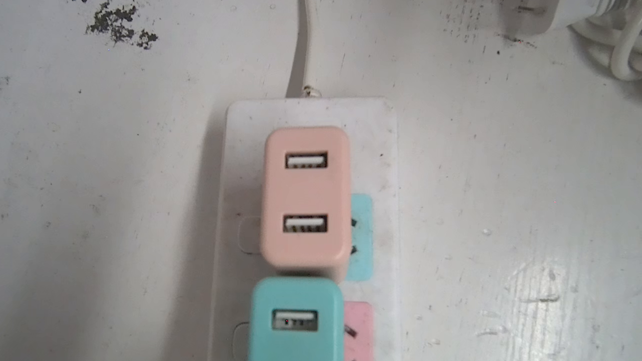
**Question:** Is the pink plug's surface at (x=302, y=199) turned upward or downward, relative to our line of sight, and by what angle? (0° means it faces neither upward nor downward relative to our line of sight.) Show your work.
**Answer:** Normal (right, down, forward): [-0.02, -0.44, -0.90]
Result: Upward by 23 deg.

